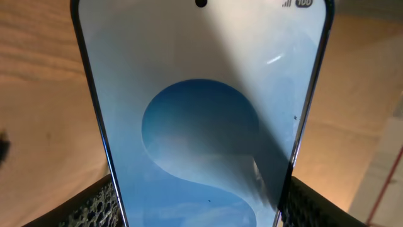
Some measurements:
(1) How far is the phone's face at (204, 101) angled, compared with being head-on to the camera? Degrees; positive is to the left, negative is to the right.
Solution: -3
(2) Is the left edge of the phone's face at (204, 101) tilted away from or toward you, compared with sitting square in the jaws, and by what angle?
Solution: 2° toward
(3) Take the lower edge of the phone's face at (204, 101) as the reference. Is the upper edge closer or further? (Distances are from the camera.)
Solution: Closer
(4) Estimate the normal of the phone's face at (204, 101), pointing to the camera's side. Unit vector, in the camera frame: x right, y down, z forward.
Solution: [0.03, 0.38, -0.93]
